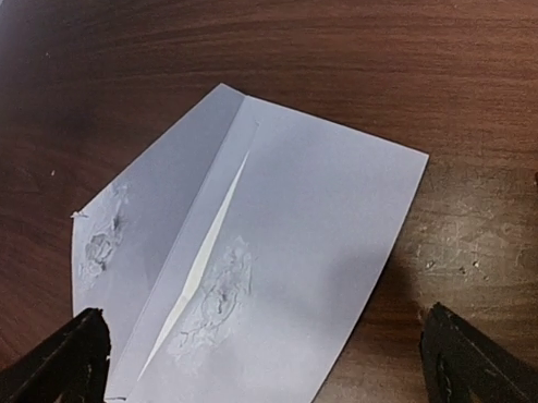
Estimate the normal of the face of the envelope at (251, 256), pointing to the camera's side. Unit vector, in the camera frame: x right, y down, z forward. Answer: (-0.35, -0.20, -0.91)
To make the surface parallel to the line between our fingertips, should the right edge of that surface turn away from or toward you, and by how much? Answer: turn it 21° away from me
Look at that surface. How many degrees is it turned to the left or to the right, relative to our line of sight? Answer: 23° left
